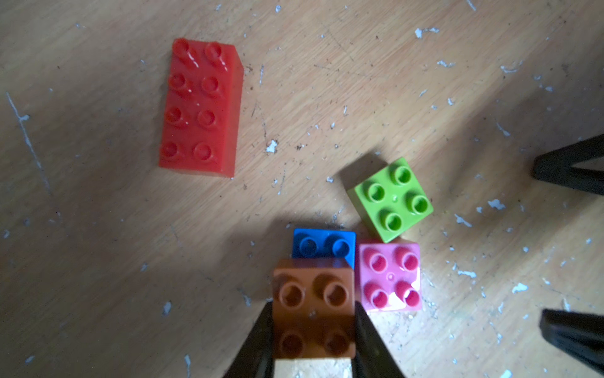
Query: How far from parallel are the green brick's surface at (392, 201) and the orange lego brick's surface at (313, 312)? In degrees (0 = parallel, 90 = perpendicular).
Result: 2°
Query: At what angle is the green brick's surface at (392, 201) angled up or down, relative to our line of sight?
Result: 2° up
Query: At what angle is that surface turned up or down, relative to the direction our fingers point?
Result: 31° up
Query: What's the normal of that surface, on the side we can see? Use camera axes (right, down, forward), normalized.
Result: (0.02, -0.08, -1.00)
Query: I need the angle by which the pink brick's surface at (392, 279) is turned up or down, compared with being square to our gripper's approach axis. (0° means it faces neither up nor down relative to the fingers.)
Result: 31° up
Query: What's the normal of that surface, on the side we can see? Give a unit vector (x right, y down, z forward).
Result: (0.02, -0.09, -1.00)
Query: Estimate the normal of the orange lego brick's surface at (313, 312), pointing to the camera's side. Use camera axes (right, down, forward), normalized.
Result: (0.00, -0.07, -1.00)
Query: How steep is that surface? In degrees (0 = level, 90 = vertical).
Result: 2°
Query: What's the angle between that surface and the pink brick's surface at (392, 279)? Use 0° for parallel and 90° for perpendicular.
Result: 2°
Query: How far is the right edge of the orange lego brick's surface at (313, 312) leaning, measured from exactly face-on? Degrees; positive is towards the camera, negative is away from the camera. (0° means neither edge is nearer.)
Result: -3
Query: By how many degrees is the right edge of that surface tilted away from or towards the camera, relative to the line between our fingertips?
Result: 2° away
